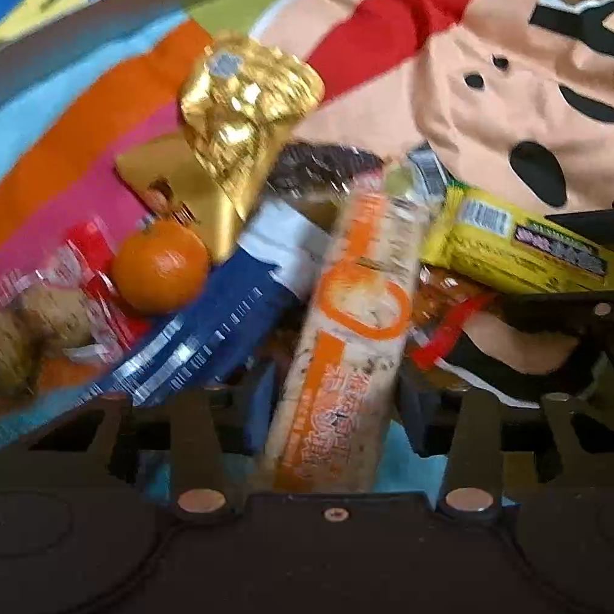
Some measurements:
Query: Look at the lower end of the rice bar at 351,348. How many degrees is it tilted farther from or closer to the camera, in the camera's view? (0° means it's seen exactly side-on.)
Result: 23° closer
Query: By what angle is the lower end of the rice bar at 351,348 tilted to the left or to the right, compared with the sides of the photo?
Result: 14° left
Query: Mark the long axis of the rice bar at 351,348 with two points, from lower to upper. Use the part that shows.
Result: 312,500 and 388,194
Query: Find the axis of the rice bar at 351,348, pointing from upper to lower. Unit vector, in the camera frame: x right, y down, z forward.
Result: x=-0.27, y=0.87, z=-0.41
